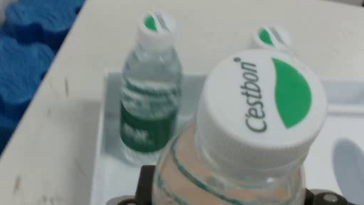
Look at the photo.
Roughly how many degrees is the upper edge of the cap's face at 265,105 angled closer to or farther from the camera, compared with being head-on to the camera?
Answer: 40 deg farther from the camera.
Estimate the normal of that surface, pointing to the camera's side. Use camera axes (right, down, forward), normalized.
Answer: [0.06, -0.63, -0.77]
